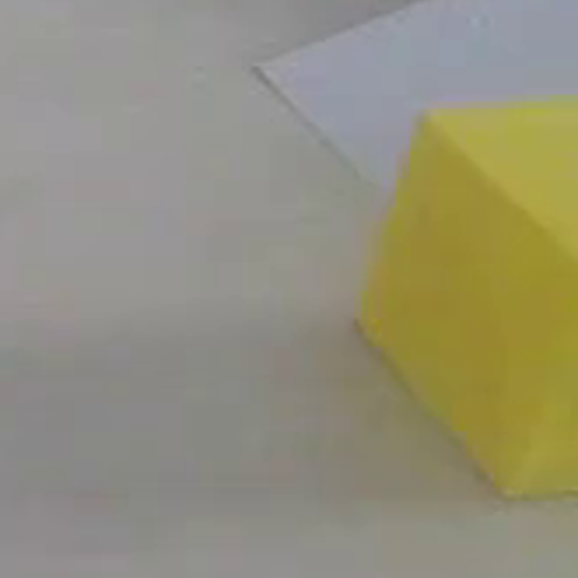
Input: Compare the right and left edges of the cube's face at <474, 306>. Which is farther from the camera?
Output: The left edge
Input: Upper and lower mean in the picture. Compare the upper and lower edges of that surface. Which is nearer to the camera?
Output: The upper edge
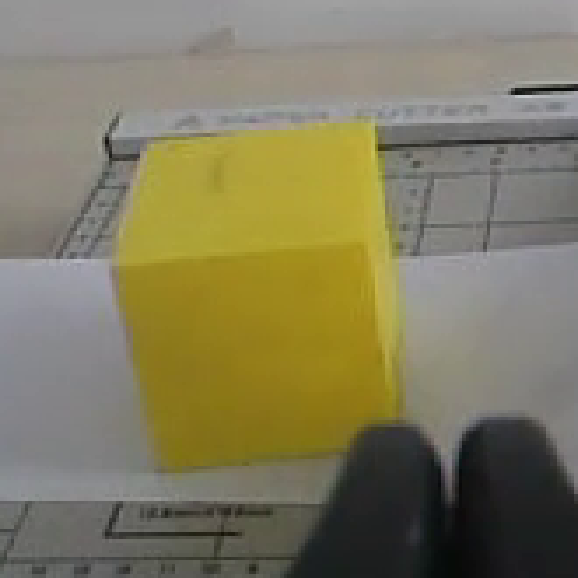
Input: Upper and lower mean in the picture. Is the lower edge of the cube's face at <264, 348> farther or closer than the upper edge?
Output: Farther
